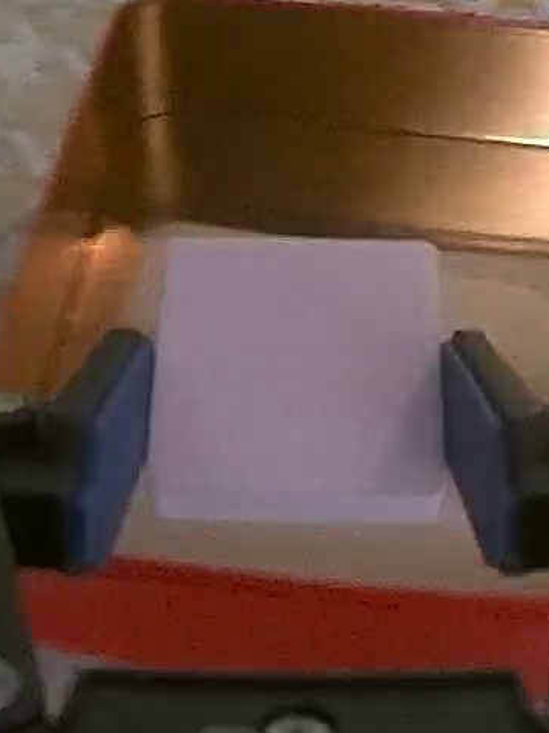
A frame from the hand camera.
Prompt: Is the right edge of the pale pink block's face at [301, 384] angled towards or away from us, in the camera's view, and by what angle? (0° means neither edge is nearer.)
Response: 2° away from us

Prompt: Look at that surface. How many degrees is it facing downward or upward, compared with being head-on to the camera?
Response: 19° upward

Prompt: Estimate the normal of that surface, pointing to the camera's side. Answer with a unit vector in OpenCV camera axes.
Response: (0.01, -0.35, -0.94)

